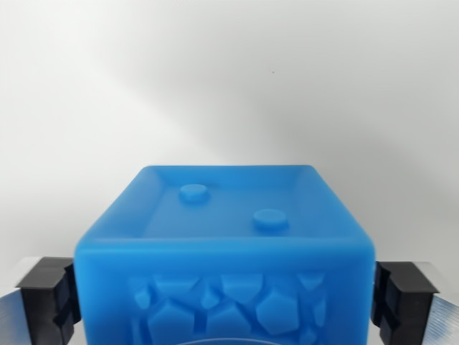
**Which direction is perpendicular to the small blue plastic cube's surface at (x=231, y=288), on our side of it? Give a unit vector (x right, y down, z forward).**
(0.02, 0.29, -0.96)

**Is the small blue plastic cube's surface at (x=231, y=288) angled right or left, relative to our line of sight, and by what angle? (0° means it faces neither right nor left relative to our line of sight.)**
2° right

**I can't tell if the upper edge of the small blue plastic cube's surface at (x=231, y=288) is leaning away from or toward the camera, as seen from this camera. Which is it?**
Toward

